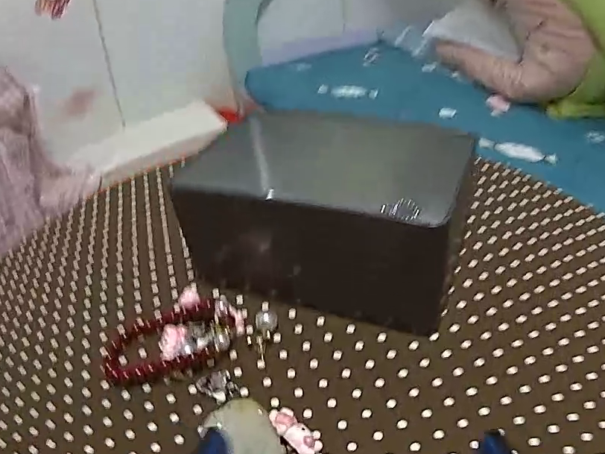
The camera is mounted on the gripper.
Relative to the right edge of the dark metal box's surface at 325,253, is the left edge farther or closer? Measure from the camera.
farther
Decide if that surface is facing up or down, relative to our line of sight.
down
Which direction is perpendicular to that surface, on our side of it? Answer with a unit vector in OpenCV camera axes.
[-0.42, 0.57, -0.71]
